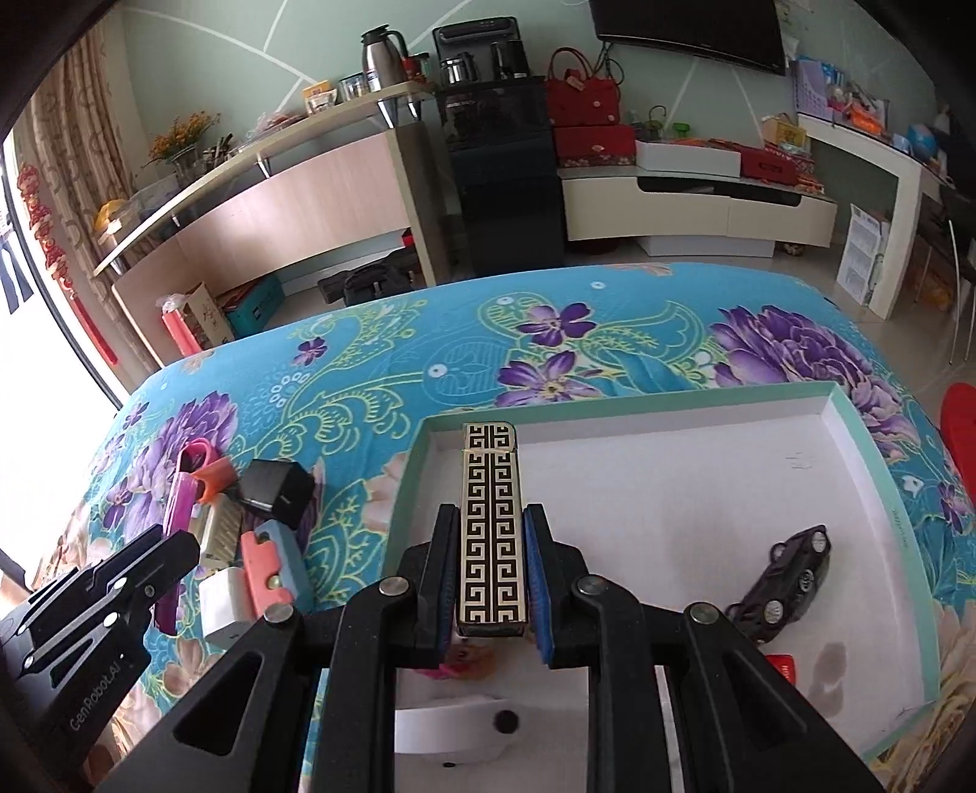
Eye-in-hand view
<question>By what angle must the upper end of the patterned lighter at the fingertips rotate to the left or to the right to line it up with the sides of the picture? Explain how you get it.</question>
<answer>Ends: upper column 489, row 422; lower column 494, row 636
Result: turn it 1 degree right</answer>
